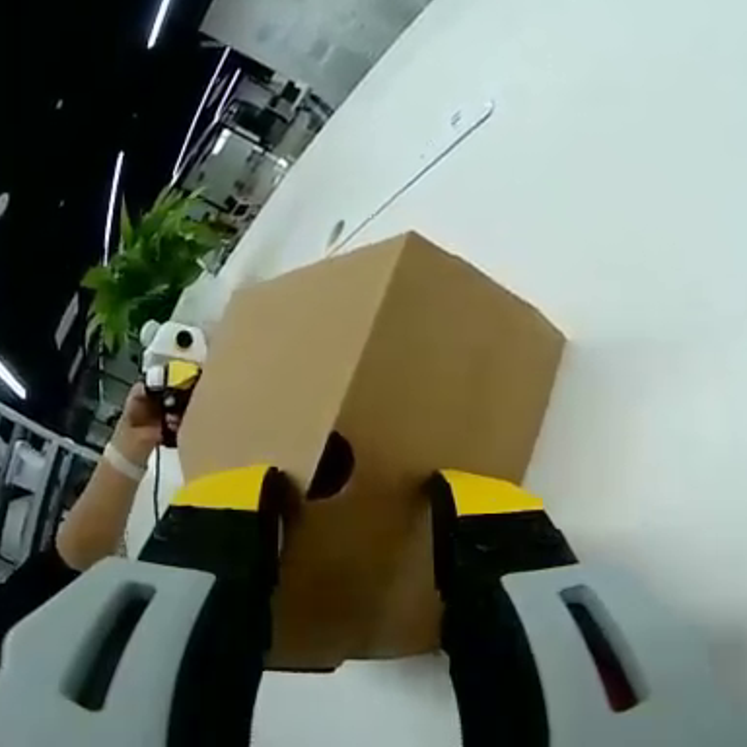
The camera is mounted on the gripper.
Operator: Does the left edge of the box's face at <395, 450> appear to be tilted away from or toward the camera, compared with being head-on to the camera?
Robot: toward the camera
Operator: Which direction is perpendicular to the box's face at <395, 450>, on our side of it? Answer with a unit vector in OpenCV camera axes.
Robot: (0.46, 0.04, -0.89)
